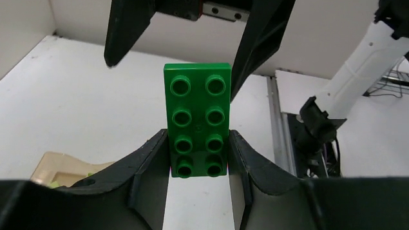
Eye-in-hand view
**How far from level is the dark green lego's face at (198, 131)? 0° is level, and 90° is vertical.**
67°

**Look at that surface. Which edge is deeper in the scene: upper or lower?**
The lower edge

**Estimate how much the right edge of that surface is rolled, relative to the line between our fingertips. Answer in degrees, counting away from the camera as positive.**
3

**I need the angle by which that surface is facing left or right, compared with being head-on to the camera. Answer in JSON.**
{"direction": "right", "degrees": 1}

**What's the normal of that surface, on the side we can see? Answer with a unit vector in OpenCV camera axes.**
(0.04, 0.44, -0.90)

